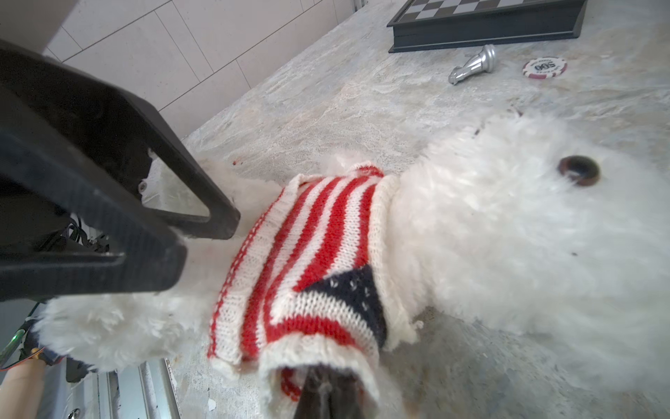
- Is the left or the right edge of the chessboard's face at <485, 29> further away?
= the left edge
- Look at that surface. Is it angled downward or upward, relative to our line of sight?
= downward
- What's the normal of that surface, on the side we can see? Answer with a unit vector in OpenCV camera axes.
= [-0.52, 0.70, -0.49]
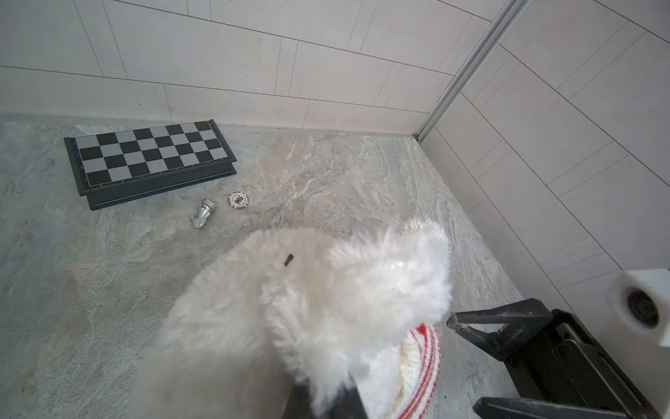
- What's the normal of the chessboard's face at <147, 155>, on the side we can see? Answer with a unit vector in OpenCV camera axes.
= [0.35, -0.57, -0.75]
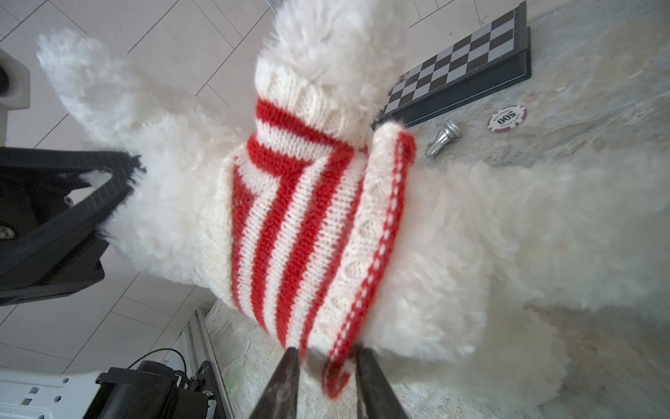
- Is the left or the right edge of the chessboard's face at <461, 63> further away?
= the left edge
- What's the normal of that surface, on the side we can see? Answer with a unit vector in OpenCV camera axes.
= [-0.62, -0.58, -0.53]
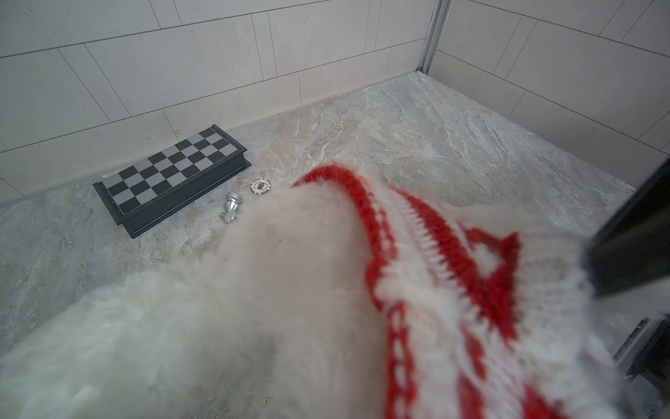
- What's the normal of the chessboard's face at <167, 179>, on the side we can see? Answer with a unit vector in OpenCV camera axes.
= [0.04, -0.64, -0.77]
